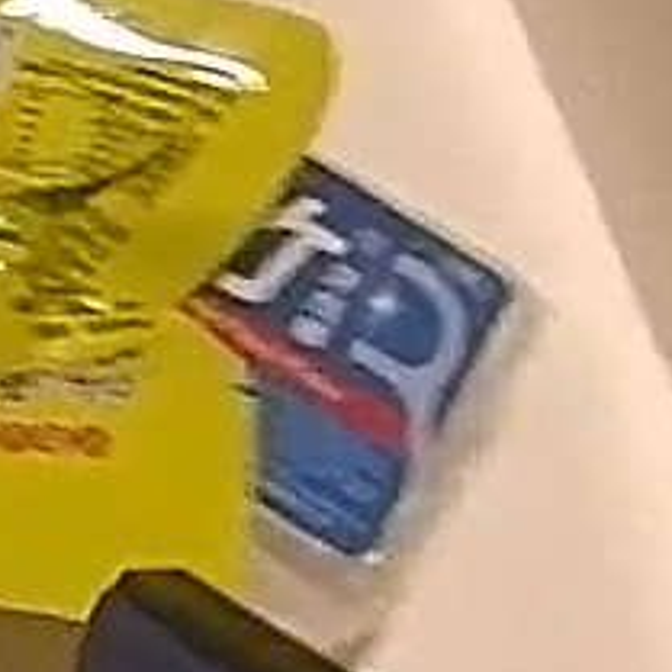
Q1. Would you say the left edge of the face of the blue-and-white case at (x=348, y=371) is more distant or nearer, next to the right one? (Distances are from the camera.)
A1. Nearer

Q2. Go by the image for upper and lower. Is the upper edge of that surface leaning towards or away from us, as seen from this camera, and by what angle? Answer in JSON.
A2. {"direction": "away", "degrees": 26}

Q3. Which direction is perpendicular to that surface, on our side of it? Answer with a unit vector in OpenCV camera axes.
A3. [0.32, -0.43, -0.84]

